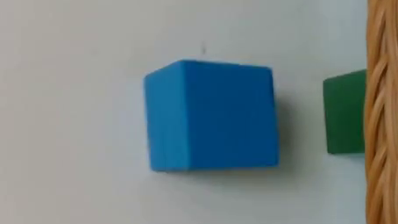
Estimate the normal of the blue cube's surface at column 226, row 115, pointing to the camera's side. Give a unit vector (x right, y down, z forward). [0.40, -0.14, -0.91]
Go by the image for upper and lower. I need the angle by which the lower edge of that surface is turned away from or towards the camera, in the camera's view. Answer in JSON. {"direction": "towards", "degrees": 9}
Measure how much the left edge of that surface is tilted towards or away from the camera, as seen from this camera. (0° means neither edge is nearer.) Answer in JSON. {"direction": "towards", "degrees": 26}
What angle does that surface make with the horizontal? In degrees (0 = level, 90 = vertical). 1 degree
